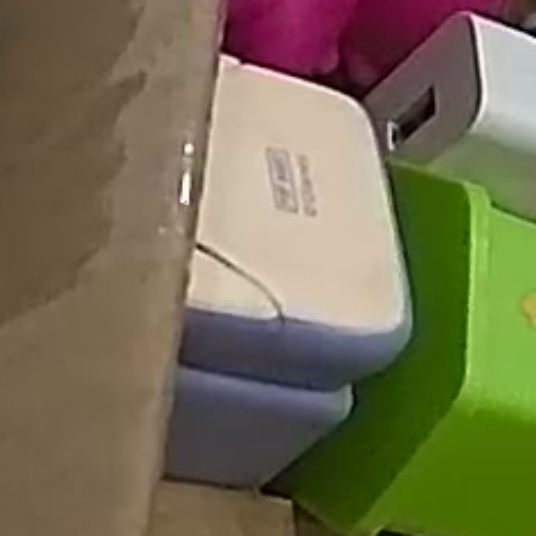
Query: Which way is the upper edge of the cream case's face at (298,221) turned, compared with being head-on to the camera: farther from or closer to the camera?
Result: farther from the camera
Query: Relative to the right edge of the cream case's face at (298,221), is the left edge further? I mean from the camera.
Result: no
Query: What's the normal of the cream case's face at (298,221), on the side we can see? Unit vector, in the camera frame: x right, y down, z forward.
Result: x=0.48, y=-0.48, z=-0.73
